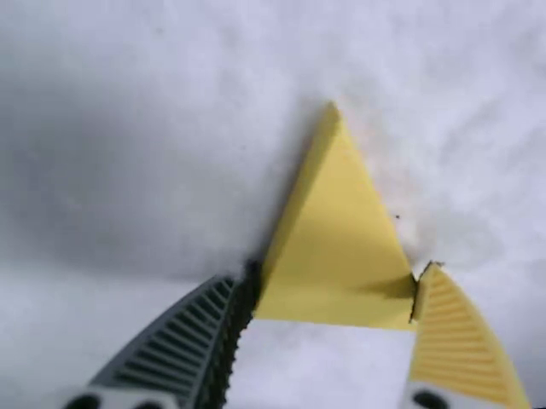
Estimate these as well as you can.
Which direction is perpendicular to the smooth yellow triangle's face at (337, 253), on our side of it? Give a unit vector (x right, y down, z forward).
(0.08, 0.55, -0.83)
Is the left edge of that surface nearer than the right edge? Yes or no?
Yes
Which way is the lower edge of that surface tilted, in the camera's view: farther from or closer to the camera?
Farther
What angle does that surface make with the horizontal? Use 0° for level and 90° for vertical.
7 degrees
